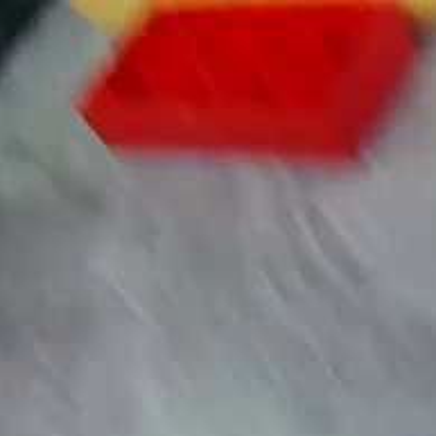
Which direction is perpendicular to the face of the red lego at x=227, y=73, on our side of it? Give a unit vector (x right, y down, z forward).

x=-0.45, y=-0.52, z=-0.73

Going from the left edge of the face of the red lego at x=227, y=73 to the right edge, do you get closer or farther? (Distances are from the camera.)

Closer.

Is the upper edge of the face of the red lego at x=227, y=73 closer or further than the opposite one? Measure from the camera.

Further.

